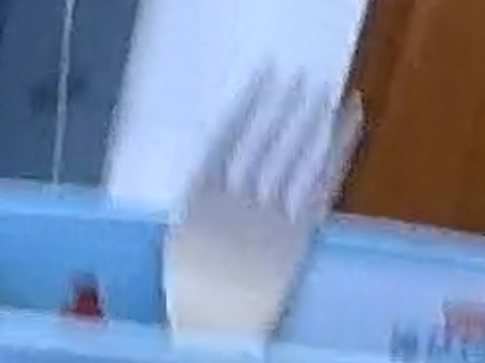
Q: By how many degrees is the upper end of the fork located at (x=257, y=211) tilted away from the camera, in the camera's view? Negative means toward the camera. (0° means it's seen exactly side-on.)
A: 2
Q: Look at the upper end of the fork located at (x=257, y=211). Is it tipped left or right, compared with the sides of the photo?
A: right
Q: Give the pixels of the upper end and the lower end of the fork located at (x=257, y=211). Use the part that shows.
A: (x=322, y=84) and (x=194, y=341)
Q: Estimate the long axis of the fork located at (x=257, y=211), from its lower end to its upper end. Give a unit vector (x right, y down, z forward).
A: (0.43, -0.90, 0.05)
